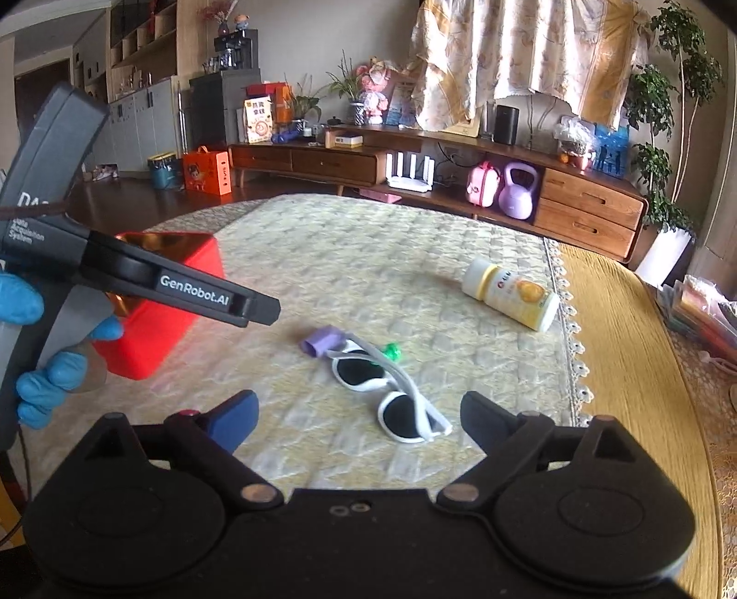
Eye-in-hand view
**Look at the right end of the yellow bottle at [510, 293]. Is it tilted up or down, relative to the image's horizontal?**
down

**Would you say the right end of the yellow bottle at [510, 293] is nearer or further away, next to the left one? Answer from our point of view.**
nearer

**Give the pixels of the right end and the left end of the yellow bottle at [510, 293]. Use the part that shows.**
[554, 317] and [465, 270]

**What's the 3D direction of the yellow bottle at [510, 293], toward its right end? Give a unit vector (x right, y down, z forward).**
(0.70, 0.44, -0.57)

